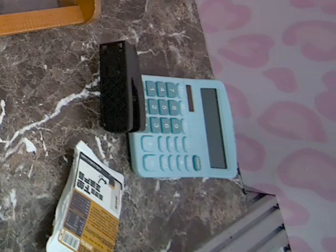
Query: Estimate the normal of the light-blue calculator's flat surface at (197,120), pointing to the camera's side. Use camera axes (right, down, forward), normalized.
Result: [0.81, -0.01, -0.58]
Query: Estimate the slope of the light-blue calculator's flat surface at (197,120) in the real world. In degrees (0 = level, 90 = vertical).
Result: 10°.
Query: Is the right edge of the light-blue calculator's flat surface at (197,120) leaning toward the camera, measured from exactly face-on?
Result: No.
